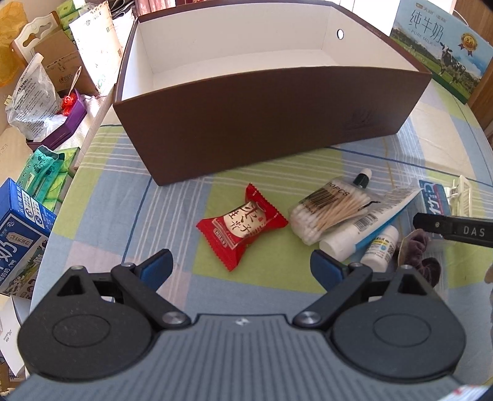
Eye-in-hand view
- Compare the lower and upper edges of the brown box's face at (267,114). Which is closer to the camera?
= The upper edge.
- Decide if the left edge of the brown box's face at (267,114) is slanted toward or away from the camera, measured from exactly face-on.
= Toward the camera.
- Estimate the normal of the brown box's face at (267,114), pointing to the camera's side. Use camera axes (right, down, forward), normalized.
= [0.28, 0.87, -0.40]
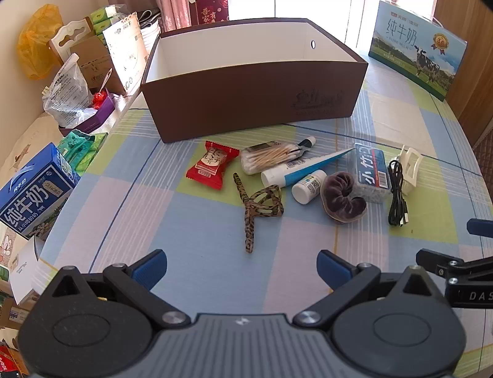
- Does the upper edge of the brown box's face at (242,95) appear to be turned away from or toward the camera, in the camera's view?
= Toward the camera.
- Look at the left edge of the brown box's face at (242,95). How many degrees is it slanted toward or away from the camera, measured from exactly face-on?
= 13 degrees toward the camera.
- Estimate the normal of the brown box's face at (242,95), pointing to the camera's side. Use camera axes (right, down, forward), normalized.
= [0.19, 0.84, -0.51]
